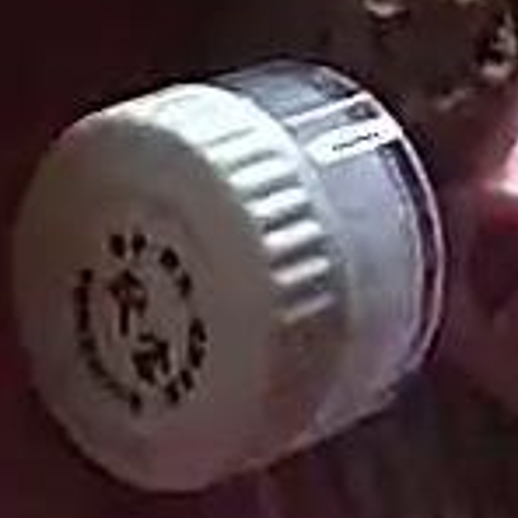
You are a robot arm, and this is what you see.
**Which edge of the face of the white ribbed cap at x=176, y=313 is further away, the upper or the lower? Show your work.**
Normal (right, down, forward): (-0.66, 0.22, -0.72)
Result: Lower

